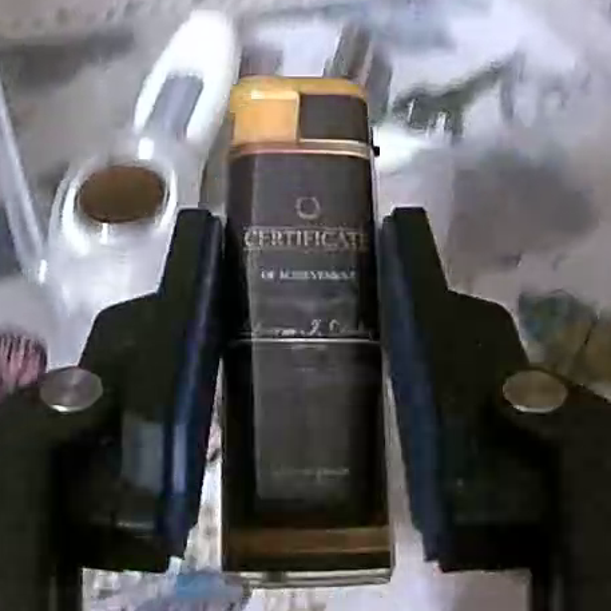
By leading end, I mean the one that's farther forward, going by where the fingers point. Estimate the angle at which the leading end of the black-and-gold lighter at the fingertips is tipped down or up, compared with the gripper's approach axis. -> 39° up
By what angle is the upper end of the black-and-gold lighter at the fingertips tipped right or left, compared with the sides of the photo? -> 3° left
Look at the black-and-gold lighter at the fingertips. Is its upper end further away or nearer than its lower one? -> further away
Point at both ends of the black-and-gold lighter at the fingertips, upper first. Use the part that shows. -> <290, 75> and <316, 585>
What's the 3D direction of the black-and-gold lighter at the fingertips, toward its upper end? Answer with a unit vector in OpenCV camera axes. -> x=-0.05, y=-0.96, z=0.28
